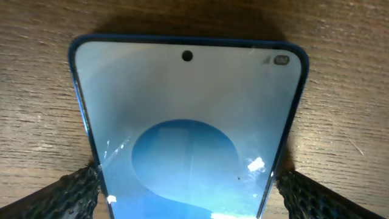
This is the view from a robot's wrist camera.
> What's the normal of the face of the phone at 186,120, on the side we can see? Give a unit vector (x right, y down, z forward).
[-0.01, 0.48, -0.88]
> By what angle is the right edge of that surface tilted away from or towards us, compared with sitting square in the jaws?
0 deg
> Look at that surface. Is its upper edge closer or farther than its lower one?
closer
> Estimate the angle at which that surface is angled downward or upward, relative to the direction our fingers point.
down by 3 deg
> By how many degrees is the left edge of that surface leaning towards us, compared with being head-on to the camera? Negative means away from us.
-3
